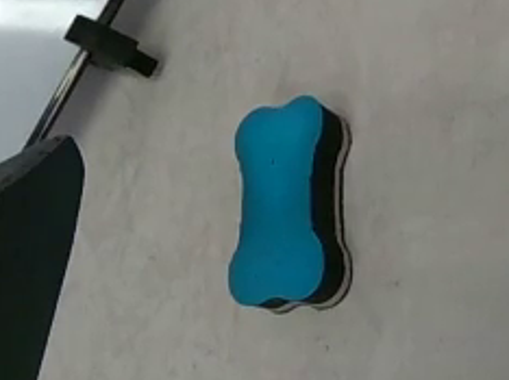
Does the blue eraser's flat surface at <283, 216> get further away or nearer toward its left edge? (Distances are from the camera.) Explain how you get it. Normal (right, down, forward): (-0.57, -0.29, -0.77)
Result: Further away.
